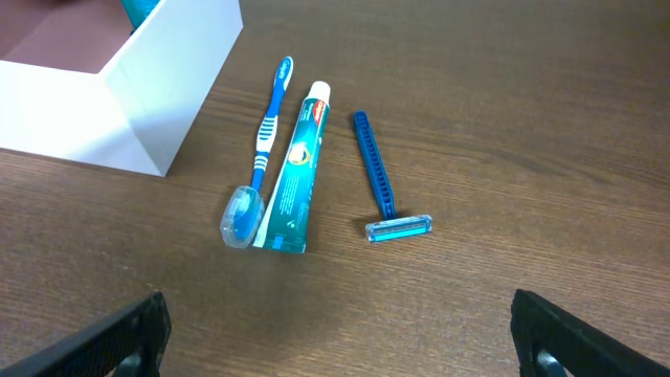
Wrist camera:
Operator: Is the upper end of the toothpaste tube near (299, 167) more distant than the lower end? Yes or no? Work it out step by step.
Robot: Ends: upper (322, 81); lower (276, 251)
Axis, lower to upper (right, down, forward): [0.18, -0.88, 0.44]
Result: Yes
